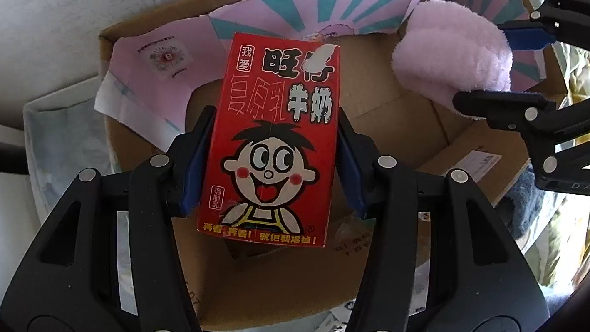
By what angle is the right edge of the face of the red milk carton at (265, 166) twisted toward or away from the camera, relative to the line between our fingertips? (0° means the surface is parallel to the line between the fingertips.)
Away by 1 deg
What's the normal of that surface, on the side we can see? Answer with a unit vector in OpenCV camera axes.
[0.11, -0.11, -0.99]
